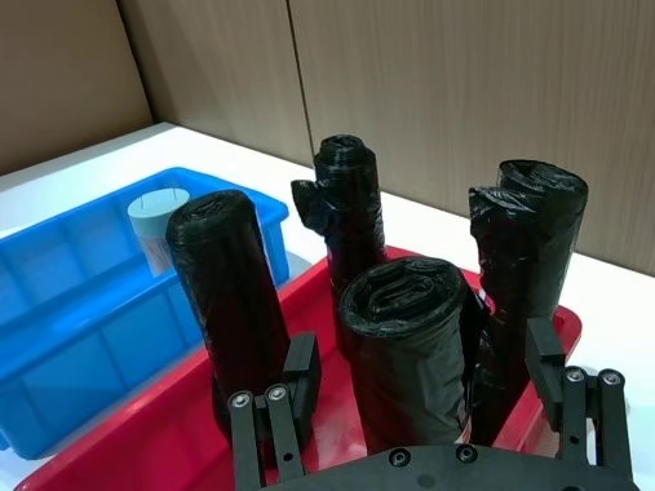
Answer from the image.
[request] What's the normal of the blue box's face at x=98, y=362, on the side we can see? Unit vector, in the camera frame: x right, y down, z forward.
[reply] x=0.73, y=0.34, z=-0.59
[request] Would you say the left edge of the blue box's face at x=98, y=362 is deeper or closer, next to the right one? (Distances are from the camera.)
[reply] closer
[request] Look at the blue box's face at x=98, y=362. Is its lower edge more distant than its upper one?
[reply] yes
